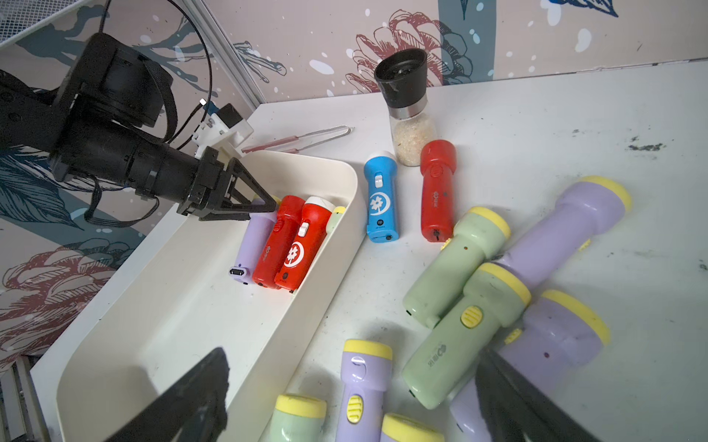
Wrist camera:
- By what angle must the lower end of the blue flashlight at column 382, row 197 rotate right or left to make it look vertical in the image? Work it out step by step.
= Ends: lower column 383, row 242; upper column 380, row 151
Result: turn it 2° left
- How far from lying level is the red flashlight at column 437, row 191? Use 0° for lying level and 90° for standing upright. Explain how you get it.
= Ends: upper column 439, row 139; lower column 436, row 242
Axis, lower to upper (right, down, forward): x=0.19, y=-0.85, z=0.48
Up: x=-0.34, y=-0.57, z=-0.75
Result: 3°
